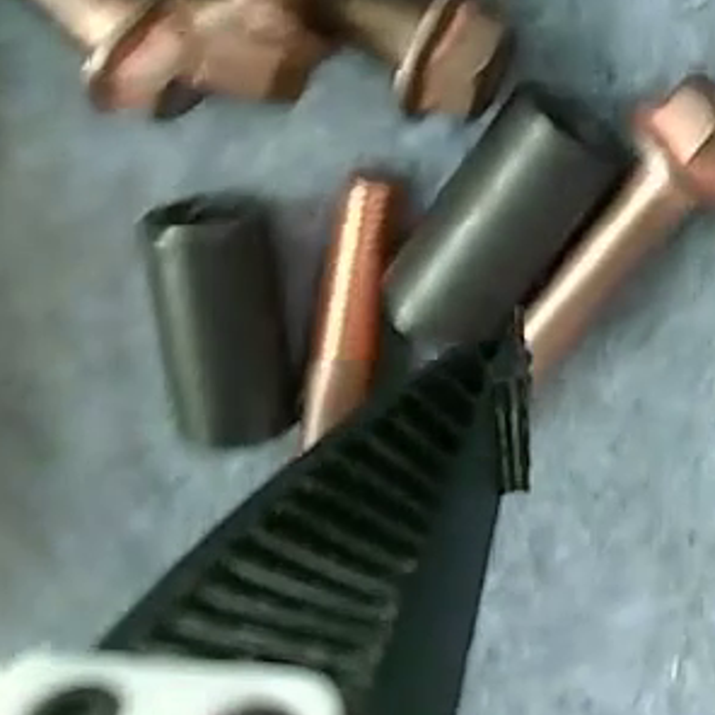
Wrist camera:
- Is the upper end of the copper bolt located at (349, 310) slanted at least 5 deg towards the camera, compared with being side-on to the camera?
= Yes.
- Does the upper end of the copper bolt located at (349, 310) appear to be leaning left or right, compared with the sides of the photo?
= Right.
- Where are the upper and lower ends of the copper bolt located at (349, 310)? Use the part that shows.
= (374, 175) and (324, 450)
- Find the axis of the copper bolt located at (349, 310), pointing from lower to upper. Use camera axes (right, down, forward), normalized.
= (0.15, -0.90, -0.41)
